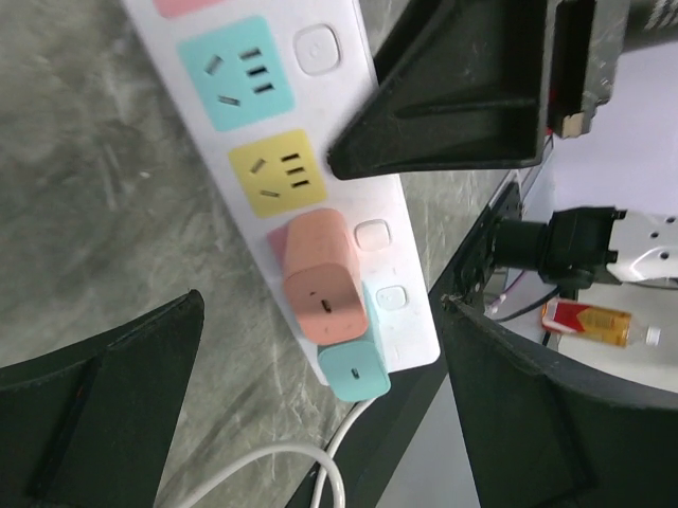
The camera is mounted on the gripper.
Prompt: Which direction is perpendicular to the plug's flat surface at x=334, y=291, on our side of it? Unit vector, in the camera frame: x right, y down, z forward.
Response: x=0.03, y=0.54, z=-0.84

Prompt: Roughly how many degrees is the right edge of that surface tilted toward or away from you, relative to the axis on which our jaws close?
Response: away by 2 degrees

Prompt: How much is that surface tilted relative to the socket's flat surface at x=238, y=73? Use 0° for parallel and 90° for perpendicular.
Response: 3 degrees

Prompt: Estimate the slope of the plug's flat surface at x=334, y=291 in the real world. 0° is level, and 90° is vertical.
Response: 51 degrees

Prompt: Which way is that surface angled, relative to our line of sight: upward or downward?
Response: down

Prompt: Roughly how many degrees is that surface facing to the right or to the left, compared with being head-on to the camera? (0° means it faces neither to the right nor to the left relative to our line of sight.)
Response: right by 2 degrees

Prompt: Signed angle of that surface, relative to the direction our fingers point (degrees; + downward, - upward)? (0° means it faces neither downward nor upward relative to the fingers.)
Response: -18

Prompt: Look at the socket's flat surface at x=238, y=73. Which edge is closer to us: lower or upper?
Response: upper

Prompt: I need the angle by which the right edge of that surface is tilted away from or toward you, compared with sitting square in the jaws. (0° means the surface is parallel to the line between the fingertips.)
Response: away by 3 degrees

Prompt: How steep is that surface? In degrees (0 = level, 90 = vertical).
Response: 50 degrees

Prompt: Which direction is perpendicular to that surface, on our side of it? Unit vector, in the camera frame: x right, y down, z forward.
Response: x=0.05, y=0.57, z=-0.82

